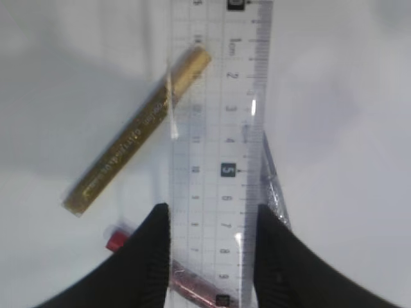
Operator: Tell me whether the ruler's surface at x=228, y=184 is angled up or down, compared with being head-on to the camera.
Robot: down
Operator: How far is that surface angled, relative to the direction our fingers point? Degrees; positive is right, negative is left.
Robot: -6
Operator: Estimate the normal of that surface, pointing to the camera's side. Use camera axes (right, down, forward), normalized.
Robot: [-0.10, 0.28, -0.96]
